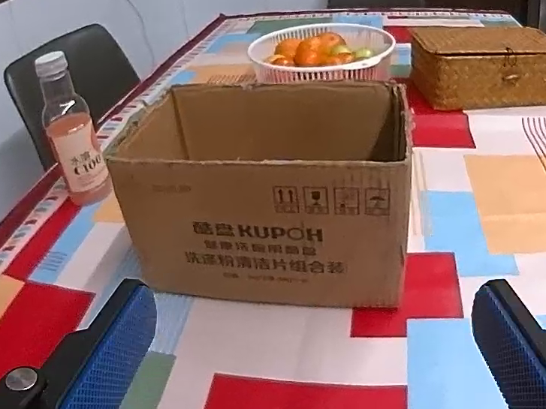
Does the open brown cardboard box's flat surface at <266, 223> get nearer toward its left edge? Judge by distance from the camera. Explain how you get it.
Normal (right, down, forward): [-0.21, 0.61, -0.76]
Result: Nope.
